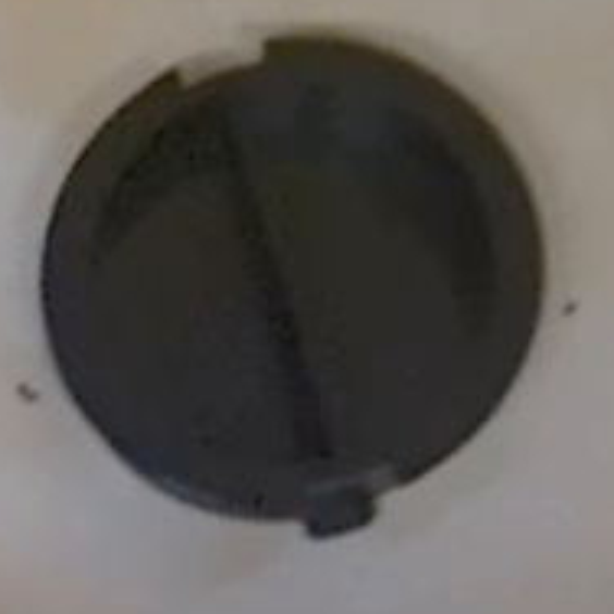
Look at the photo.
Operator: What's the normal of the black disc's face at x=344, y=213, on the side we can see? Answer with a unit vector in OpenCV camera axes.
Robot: [0.01, -0.40, -0.92]
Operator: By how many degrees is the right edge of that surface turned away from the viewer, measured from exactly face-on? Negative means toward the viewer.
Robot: 2
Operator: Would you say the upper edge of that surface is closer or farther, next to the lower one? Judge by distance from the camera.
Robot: Farther
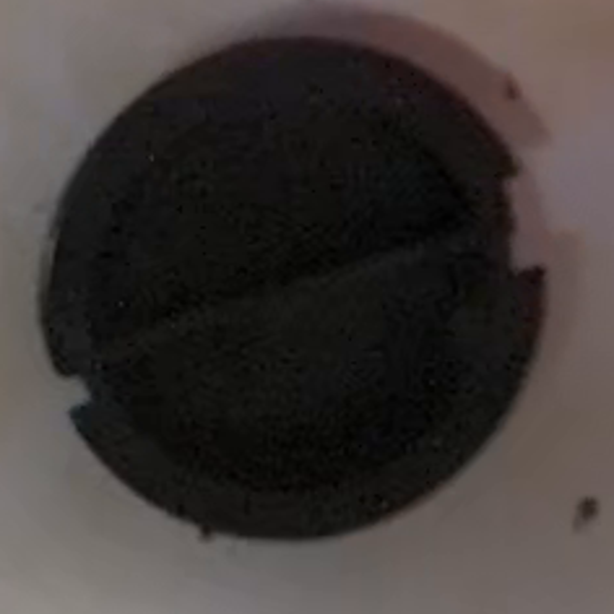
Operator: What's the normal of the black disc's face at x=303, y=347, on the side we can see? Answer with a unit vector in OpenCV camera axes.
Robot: [0.25, 0.10, -0.96]
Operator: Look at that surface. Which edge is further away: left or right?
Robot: The right edge
